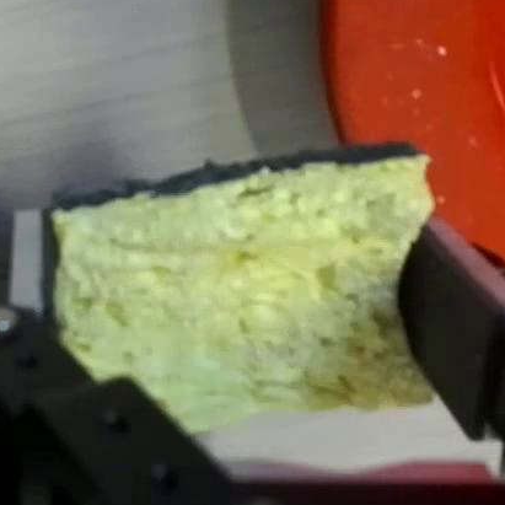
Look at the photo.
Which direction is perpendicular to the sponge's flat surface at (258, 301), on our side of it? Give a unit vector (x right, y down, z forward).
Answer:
[0.26, 0.43, -0.87]
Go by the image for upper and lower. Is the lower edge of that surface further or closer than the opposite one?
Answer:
Further.
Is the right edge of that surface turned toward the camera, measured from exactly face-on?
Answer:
No.
